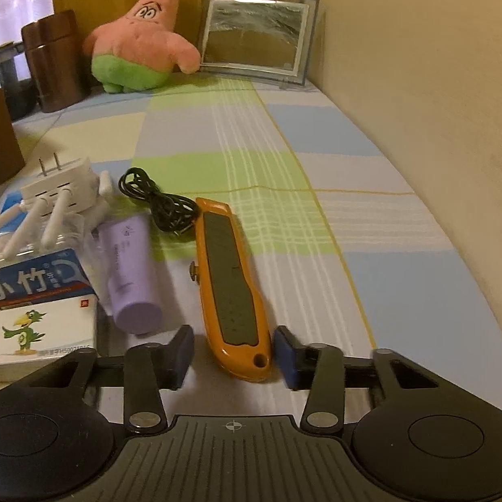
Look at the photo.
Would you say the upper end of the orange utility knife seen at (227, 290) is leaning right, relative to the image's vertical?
no
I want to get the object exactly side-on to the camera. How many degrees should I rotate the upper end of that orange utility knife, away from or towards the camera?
turn it towards the camera by 39°
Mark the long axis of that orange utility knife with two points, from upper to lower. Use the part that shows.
(206, 195) and (248, 383)
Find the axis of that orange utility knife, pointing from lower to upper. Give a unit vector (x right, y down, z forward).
x=-0.23, y=-0.72, z=0.66
